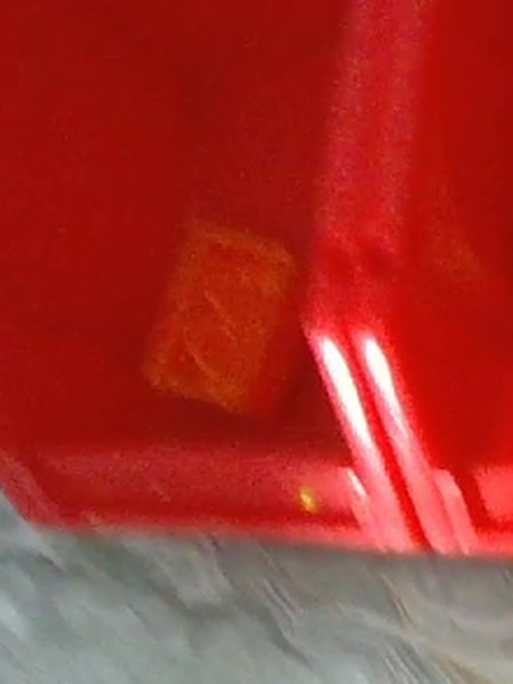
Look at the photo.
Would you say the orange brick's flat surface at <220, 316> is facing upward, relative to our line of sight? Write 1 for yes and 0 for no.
1

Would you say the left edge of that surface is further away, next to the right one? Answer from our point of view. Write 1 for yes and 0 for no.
1

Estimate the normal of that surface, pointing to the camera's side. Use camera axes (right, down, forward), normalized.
[-0.52, -0.31, -0.80]

